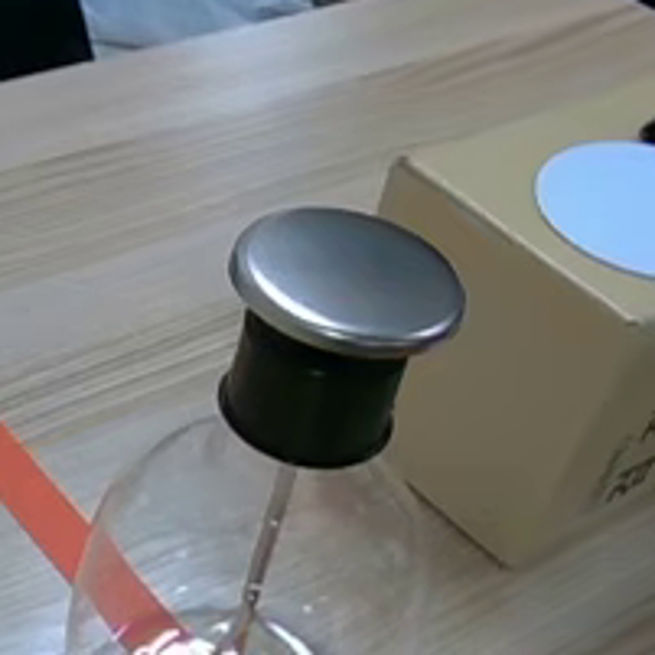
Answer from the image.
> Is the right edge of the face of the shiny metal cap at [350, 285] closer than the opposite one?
No
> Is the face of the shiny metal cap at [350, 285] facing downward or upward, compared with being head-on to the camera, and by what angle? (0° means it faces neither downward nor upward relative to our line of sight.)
Up by 55°
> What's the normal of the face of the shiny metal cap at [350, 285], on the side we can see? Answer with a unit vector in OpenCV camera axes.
x=0.23, y=-0.78, z=-0.58
